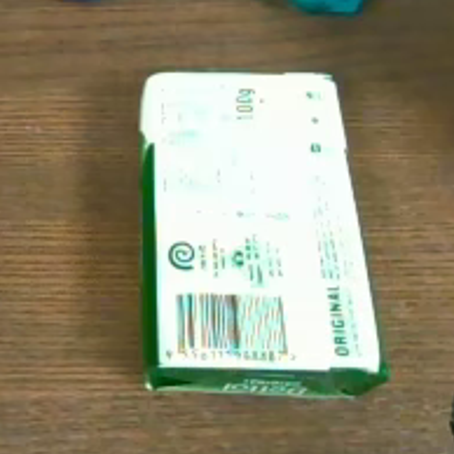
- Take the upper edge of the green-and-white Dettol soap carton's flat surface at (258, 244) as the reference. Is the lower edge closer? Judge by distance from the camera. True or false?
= true
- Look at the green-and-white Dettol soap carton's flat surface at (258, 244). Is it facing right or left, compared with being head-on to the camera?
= right
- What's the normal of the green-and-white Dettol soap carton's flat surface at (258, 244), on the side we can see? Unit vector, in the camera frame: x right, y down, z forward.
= [0.13, -0.44, -0.89]
